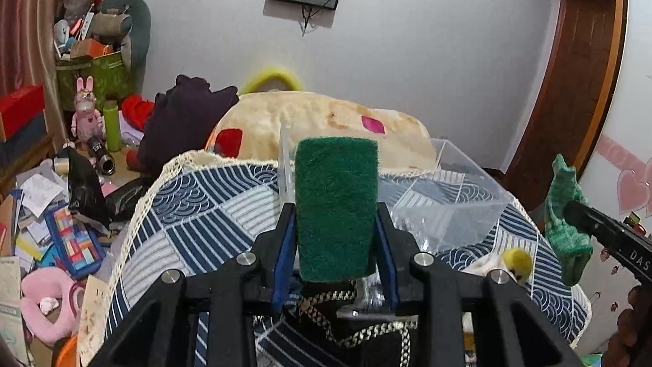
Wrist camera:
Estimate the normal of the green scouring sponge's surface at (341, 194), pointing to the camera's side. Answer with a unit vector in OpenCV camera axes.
[0.03, 0.02, -1.00]

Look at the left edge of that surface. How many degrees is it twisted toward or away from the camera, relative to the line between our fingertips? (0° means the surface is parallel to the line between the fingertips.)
3° toward the camera

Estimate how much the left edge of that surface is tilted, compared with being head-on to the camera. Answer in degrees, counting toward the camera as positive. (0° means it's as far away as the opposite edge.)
5

